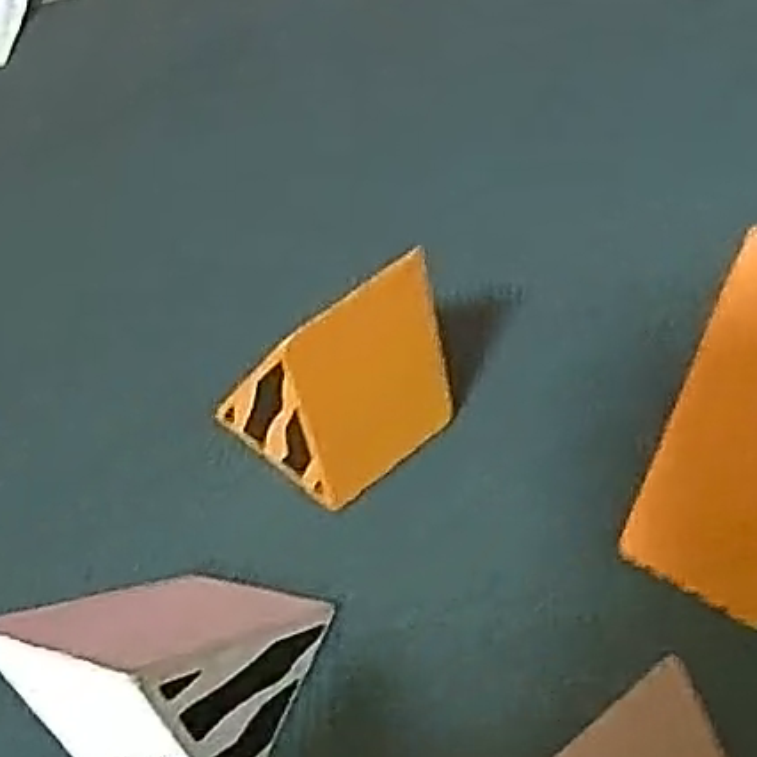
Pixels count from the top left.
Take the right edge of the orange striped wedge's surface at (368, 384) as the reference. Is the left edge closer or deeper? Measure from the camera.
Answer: Closer
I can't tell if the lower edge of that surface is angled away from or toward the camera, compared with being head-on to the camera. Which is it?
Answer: Away
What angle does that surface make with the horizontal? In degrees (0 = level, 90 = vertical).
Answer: 88 degrees
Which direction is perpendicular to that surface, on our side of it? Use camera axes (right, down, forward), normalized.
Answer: [0.62, 0.44, -0.65]
